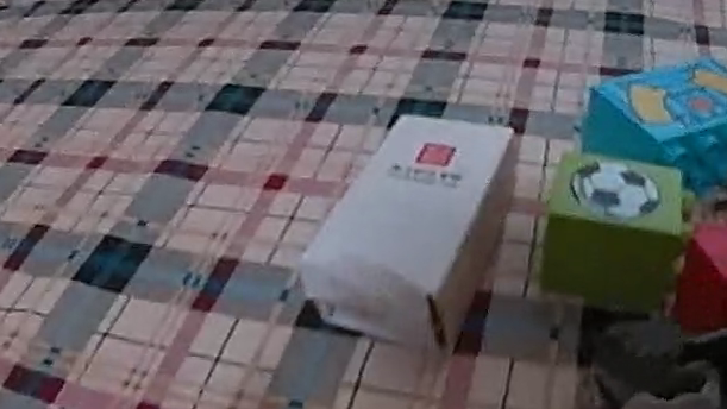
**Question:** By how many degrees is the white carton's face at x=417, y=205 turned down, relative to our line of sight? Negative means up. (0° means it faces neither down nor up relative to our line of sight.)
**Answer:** -49

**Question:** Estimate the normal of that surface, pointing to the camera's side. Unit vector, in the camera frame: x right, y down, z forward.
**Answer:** (-0.11, -0.76, -0.64)

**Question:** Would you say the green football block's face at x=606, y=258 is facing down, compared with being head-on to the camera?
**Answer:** Yes.

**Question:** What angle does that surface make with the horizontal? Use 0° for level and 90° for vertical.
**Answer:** 86 degrees.

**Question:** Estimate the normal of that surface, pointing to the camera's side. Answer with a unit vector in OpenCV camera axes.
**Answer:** (-0.35, 0.56, -0.75)

